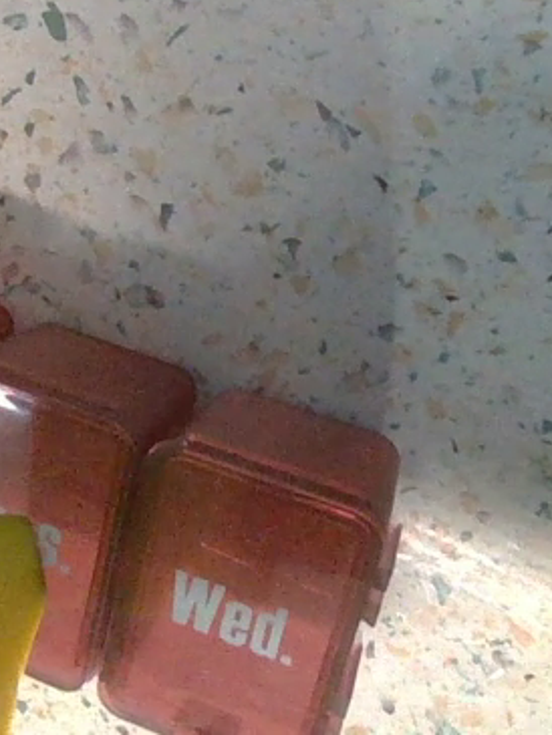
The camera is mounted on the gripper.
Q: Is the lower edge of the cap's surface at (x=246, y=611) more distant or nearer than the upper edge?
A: more distant
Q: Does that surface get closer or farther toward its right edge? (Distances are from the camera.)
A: closer
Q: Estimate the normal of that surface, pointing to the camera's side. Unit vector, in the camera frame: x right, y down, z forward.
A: x=-0.28, y=0.30, z=-0.91
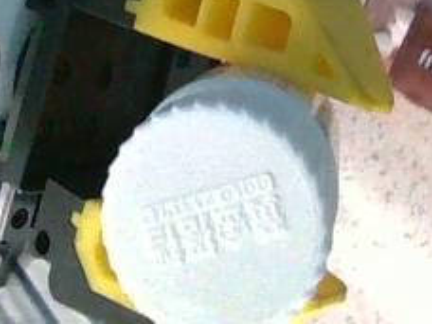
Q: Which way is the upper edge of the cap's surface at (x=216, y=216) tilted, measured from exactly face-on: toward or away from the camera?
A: toward
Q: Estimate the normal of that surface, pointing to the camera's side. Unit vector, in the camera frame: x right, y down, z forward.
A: x=-0.21, y=0.27, z=-0.94
